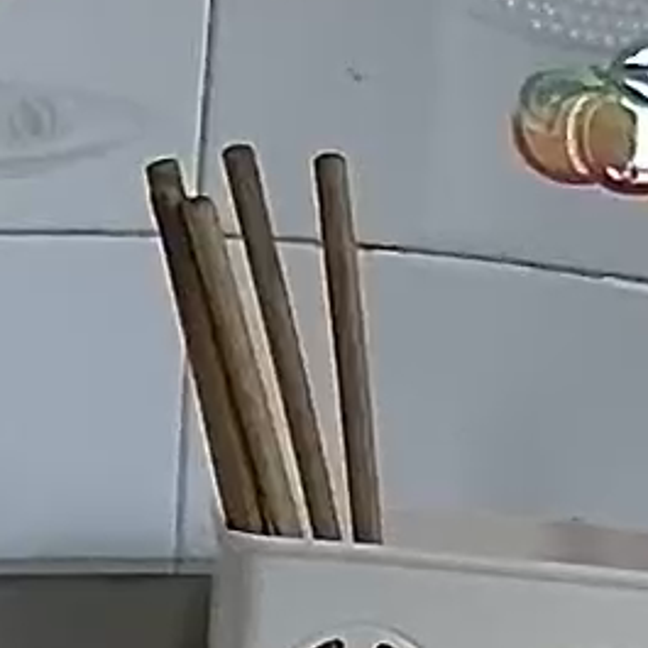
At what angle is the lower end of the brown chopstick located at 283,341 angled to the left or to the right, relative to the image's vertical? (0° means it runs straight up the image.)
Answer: 13 degrees right
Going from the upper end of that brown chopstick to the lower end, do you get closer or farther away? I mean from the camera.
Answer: farther away
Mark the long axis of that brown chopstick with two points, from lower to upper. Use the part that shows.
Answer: 328,540 and 237,144
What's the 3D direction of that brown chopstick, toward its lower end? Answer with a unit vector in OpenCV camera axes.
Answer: x=0.18, y=0.89, z=0.41
